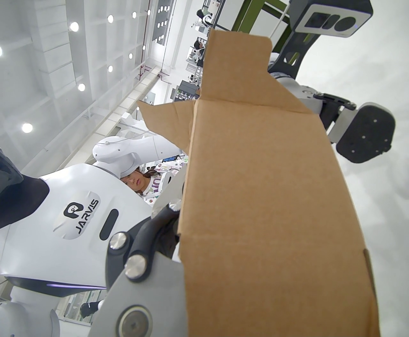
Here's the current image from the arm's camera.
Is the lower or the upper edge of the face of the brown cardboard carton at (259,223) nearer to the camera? lower
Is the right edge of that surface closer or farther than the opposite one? farther
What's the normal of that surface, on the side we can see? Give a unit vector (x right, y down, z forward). x=0.10, y=-0.48, z=-0.87
